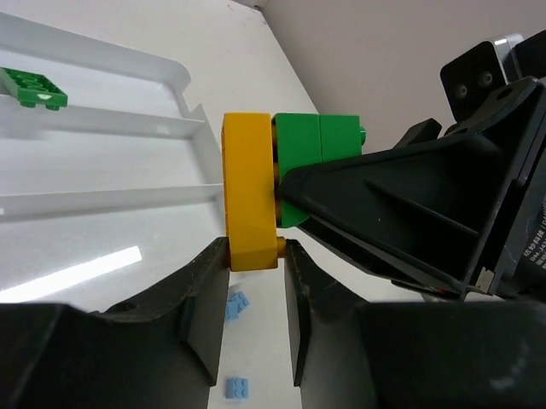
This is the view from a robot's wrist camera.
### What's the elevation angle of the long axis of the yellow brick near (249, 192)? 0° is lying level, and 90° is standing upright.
24°

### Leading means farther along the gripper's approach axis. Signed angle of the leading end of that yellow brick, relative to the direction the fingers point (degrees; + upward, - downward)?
40

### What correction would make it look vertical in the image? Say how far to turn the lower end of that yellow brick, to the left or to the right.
turn it 3° left

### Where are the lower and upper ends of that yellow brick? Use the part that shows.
(254, 270) and (245, 113)

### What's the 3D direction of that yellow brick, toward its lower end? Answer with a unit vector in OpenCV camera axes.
[0.05, 1.00, 0.01]

